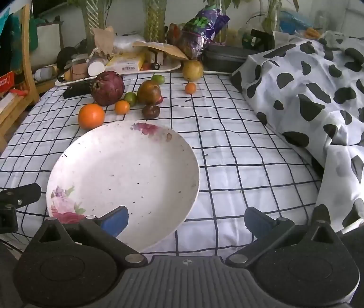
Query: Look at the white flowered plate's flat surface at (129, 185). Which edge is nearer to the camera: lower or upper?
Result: lower
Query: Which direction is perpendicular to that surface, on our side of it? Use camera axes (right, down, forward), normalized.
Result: x=0.02, y=-0.68, z=-0.73
